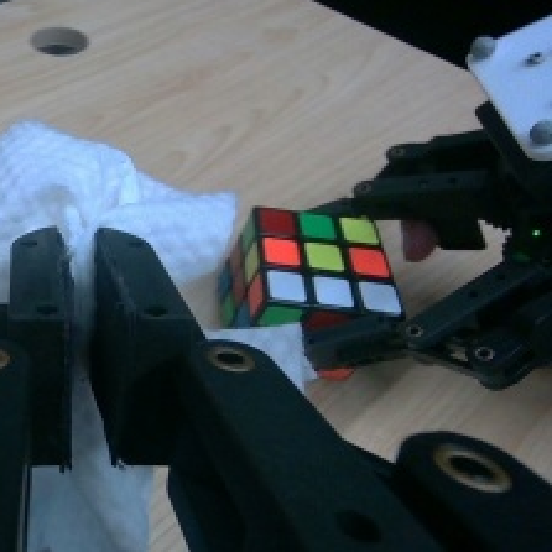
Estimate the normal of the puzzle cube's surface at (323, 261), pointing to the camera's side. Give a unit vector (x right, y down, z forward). x=0.33, y=-0.62, z=-0.71
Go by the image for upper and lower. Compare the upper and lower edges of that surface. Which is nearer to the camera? the lower edge
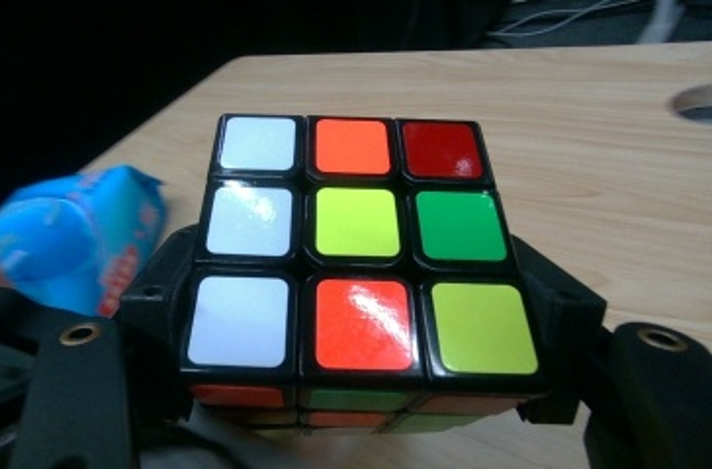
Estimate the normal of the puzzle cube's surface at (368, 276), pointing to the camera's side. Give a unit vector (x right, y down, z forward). x=0.12, y=-0.53, z=-0.84
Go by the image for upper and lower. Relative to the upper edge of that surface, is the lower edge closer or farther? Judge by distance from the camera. closer
